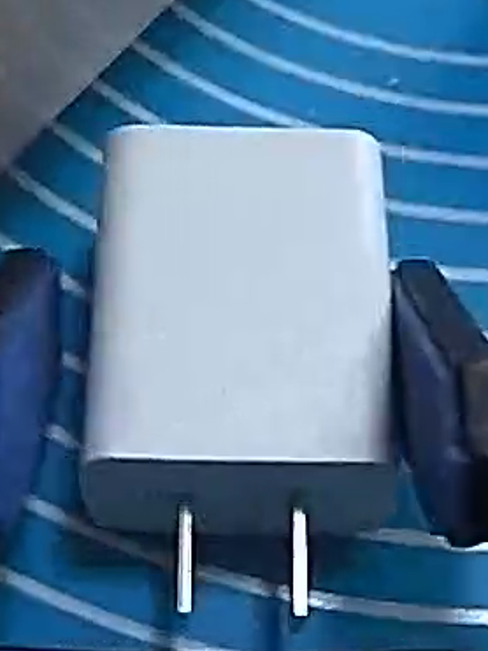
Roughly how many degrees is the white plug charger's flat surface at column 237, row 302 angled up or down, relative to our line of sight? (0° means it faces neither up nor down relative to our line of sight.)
29 degrees up

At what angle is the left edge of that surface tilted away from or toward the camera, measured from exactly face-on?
1 degree away from the camera

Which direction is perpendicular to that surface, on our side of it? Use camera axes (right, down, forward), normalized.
x=-0.01, y=-0.48, z=-0.88

